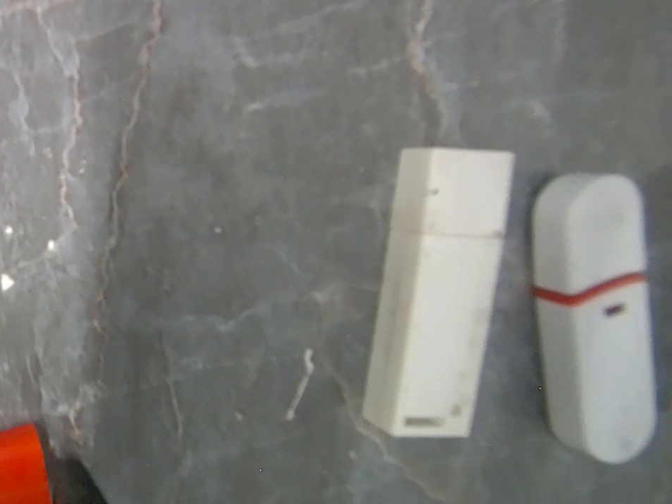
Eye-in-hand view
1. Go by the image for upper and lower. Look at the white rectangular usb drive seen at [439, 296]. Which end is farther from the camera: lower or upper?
Lower
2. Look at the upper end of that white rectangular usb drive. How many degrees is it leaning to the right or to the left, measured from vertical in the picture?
9 deg right
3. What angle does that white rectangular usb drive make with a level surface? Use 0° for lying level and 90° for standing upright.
0 deg
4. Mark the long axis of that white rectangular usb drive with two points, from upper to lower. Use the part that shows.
[463, 148] and [416, 443]
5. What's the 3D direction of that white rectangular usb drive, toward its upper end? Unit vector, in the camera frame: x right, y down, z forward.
(0.13, -0.98, -0.11)
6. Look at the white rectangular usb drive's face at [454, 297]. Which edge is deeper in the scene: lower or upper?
Lower
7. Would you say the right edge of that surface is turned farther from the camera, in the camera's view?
Yes
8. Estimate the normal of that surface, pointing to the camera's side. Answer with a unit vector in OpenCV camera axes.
(0.64, 0.17, -0.75)
